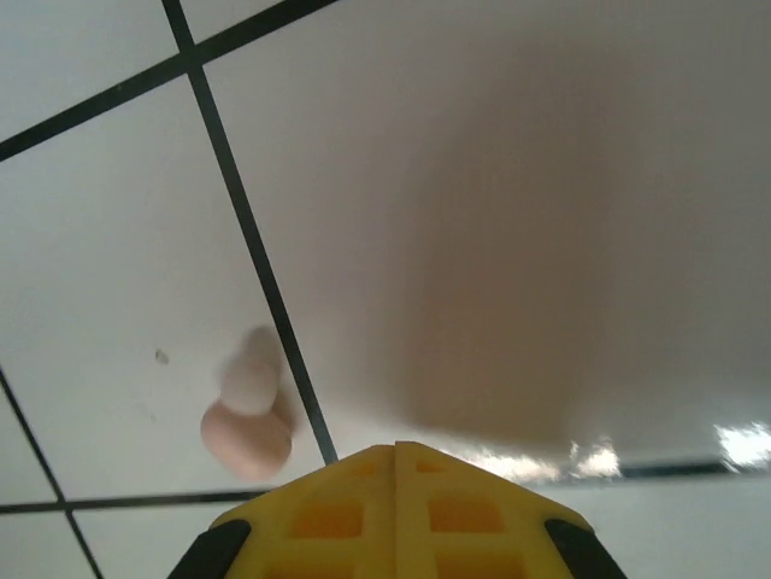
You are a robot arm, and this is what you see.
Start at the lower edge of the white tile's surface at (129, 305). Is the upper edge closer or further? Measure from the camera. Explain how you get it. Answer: Normal (right, down, forward): [-0.29, 0.27, -0.92]
Result: Closer
